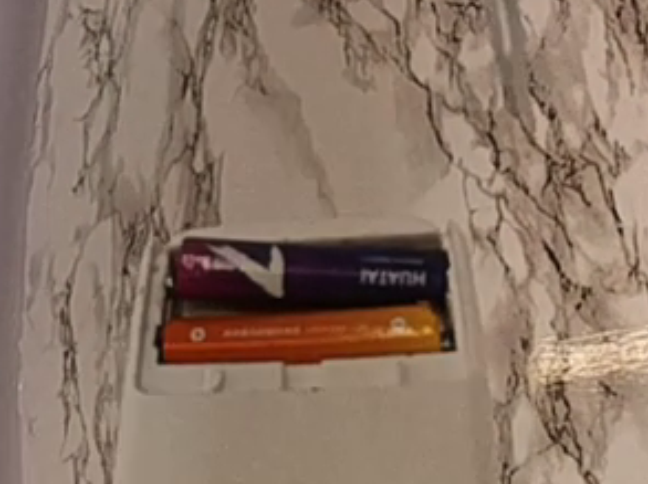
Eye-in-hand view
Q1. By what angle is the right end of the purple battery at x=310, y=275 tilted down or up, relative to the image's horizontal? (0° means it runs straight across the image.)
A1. down by 1 deg

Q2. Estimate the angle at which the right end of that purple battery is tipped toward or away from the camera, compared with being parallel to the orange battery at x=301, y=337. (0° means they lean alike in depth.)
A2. away by 3 deg

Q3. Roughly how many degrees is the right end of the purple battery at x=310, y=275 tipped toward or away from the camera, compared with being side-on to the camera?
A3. toward by 2 deg

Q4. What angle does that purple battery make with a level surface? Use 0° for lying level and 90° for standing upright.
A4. 40 deg

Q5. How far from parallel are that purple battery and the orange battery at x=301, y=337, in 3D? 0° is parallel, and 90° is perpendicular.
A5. 6 deg

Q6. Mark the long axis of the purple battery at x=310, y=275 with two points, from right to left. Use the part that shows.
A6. x=447, y=277 and x=173, y=272

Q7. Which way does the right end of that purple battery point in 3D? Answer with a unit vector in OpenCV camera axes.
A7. (1.00, 0.02, -0.01)

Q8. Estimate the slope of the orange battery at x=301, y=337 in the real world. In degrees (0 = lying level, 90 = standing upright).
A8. 36 deg

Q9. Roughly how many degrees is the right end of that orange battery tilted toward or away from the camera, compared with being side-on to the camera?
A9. toward by 6 deg

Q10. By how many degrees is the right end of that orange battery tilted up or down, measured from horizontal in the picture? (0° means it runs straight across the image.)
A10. up by 3 deg

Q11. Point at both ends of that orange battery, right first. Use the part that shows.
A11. x=441, y=327 and x=161, y=343

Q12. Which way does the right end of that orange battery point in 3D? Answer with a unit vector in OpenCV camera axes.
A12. (1.00, -0.07, -0.06)

